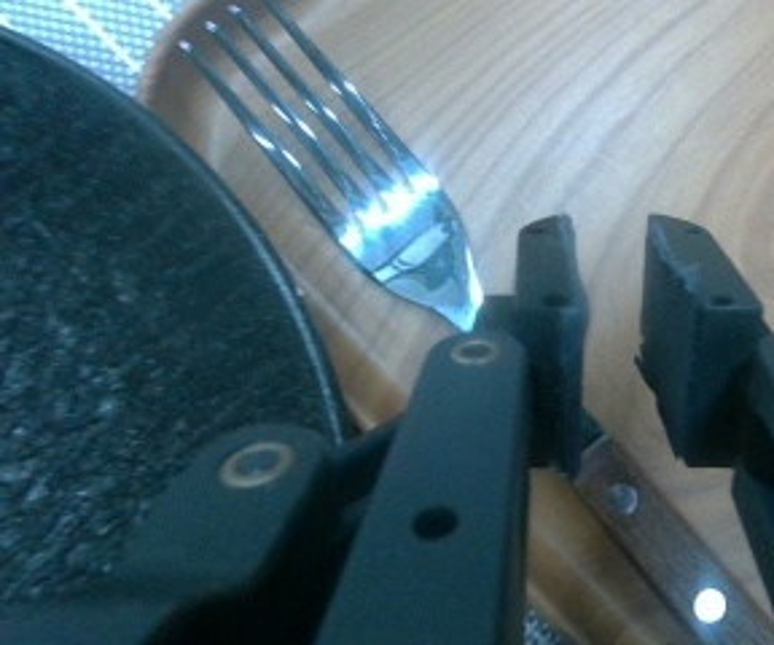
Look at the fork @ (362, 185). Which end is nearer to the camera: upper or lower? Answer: lower
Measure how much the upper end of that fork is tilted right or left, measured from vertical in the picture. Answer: left by 39°
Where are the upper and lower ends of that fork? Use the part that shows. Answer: (221, 12) and (475, 323)
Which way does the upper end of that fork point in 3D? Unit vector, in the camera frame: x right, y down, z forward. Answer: [-0.60, -0.77, 0.22]
